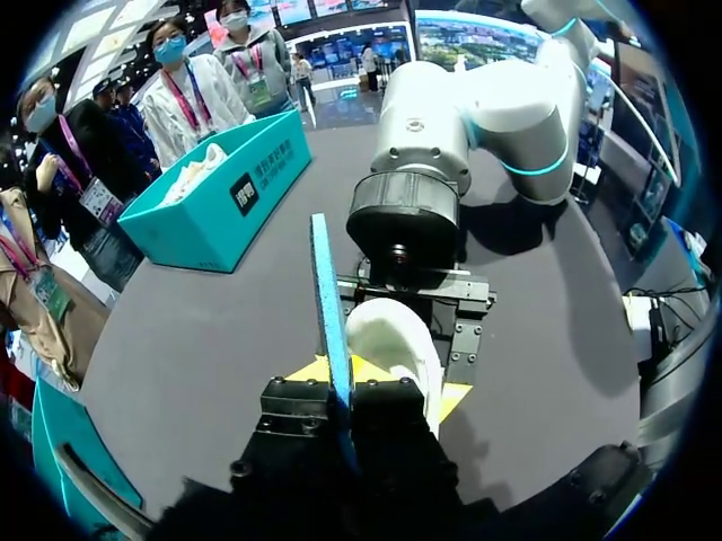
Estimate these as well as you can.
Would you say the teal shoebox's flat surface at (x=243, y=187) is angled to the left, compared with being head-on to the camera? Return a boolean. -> false
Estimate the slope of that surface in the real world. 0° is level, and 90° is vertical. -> 90 degrees
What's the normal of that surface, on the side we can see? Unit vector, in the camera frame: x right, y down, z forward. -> [0.97, 0.07, -0.25]
